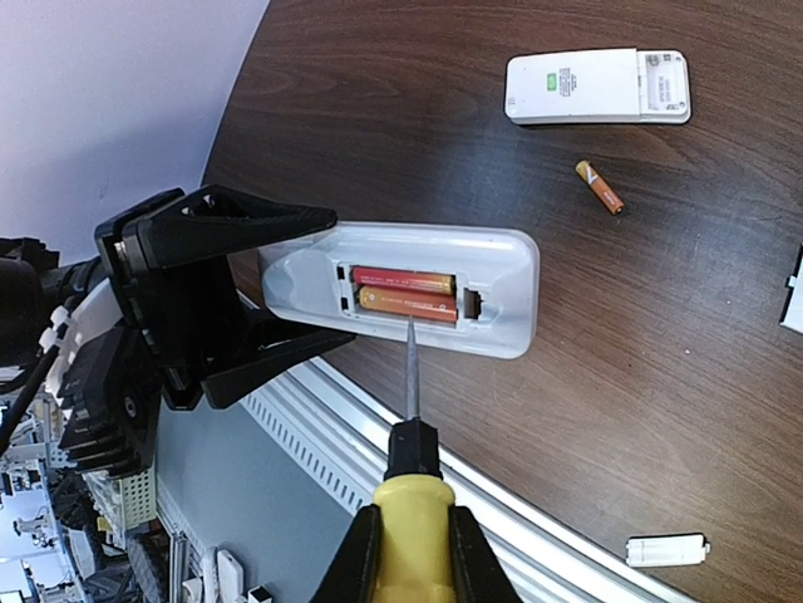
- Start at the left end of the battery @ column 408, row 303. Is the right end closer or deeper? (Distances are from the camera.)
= Closer.
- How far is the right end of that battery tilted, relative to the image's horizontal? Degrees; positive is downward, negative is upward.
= 8
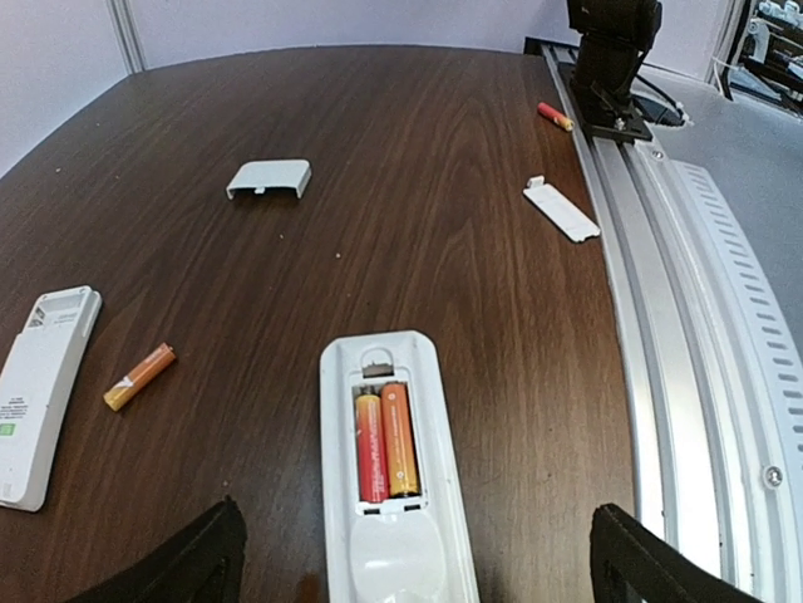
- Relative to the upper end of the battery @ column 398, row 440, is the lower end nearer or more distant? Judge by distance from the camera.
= Nearer.
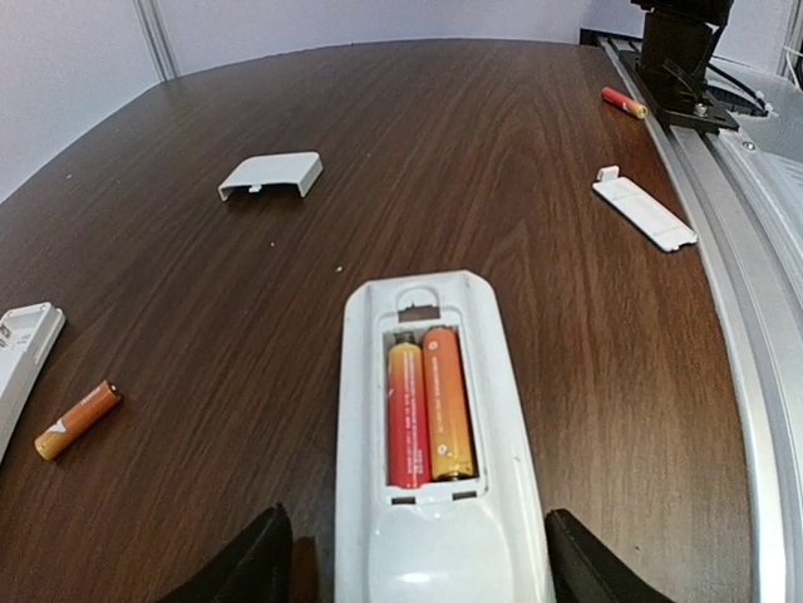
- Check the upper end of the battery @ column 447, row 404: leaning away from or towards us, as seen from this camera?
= Away from us.
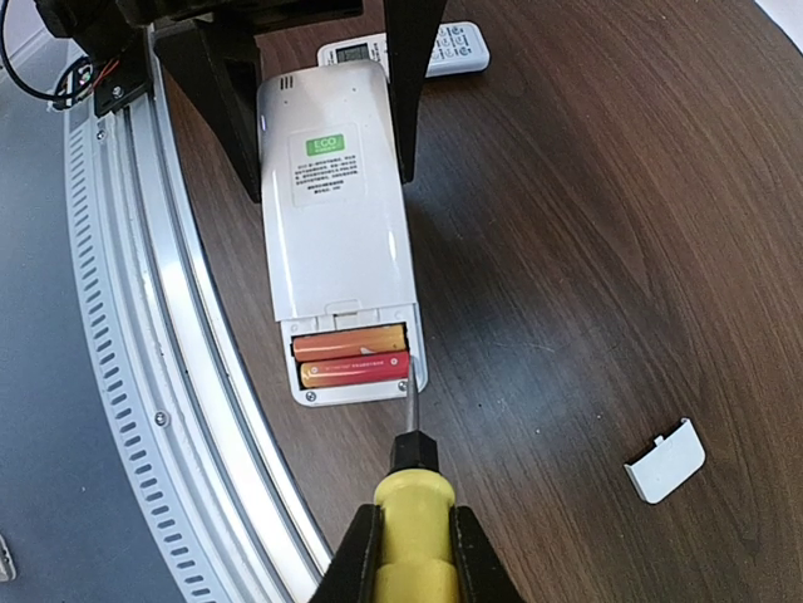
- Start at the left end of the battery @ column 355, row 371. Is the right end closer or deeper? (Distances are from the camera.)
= Closer.
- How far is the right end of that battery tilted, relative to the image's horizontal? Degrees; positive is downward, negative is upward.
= -6
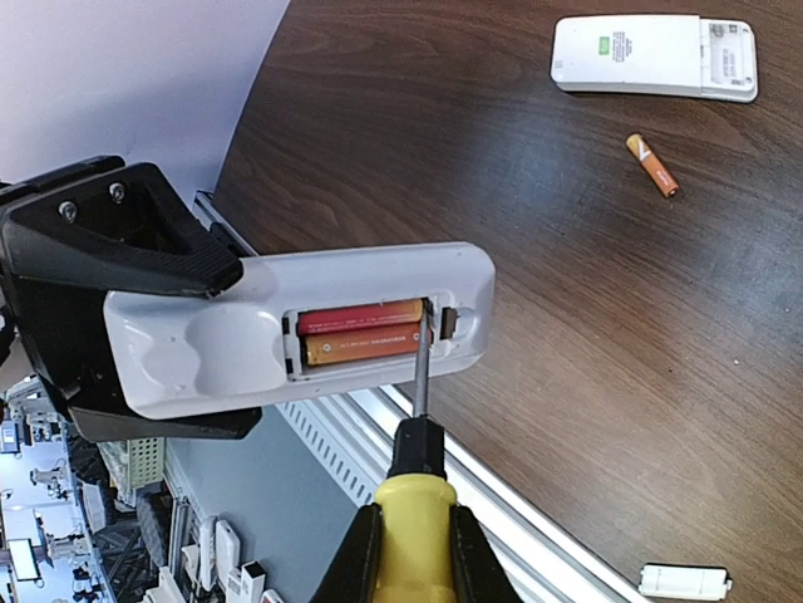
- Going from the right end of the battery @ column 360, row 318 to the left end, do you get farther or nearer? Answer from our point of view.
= Nearer.
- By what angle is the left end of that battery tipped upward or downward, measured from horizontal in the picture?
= 7° downward.
